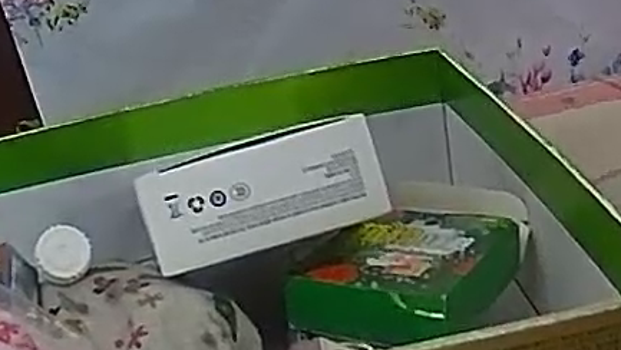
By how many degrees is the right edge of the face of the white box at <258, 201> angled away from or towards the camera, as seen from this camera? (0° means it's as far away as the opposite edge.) Away by 7 deg.
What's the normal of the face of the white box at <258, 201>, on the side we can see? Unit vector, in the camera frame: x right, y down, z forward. (0.18, -0.04, -0.98)
